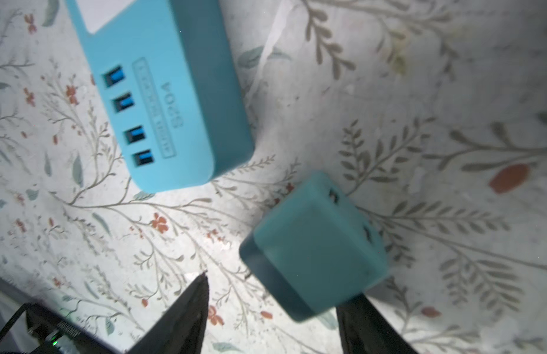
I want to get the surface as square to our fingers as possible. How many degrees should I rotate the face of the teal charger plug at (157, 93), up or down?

Turn it 9 degrees down

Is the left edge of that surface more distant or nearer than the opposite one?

More distant

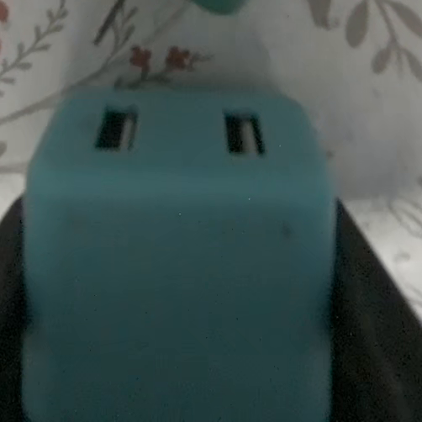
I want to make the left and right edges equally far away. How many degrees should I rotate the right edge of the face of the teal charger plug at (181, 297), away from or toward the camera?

Turn it 2 degrees toward the camera

